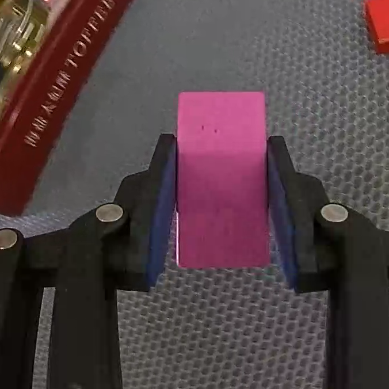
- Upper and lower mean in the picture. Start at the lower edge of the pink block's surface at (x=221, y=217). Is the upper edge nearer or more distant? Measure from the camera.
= Nearer.
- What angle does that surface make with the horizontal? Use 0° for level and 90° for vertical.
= 22°.
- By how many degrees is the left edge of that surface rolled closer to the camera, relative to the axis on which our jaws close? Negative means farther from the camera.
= -2
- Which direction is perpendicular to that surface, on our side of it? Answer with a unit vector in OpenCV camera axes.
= (-0.11, 0.13, -0.99)
